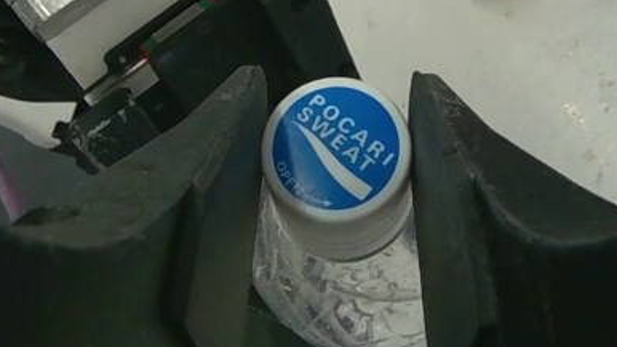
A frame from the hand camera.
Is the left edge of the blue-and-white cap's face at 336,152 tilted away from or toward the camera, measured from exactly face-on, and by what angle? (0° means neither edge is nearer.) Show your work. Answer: Normal (right, down, forward): (-0.06, -0.34, -0.94)
Result: away from the camera by 2°
